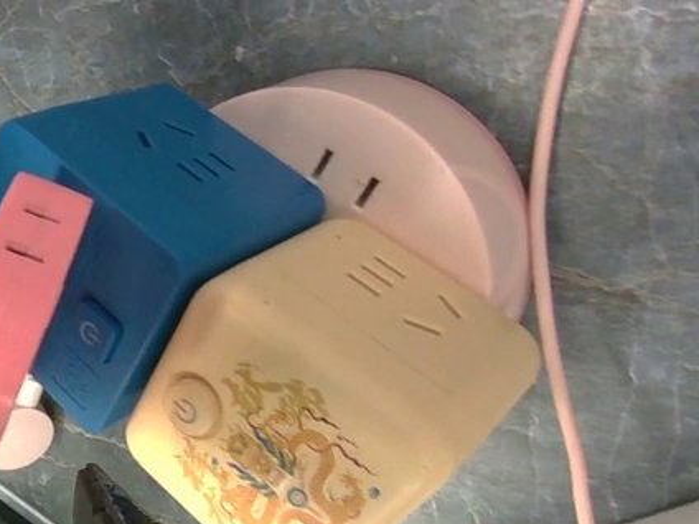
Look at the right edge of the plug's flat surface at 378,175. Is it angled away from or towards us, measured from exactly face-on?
towards

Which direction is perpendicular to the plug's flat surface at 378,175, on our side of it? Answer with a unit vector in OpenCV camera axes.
x=-0.39, y=0.18, z=-0.90

